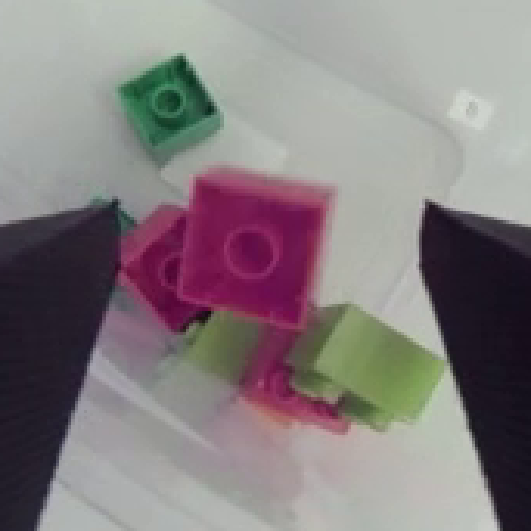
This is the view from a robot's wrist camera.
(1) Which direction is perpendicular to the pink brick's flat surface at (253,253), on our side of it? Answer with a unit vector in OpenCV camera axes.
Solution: x=-0.14, y=0.34, z=-0.93
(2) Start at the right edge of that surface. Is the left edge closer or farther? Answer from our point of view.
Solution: Farther.
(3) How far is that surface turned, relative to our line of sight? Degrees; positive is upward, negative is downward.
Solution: -19
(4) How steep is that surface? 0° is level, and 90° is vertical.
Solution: 30°.
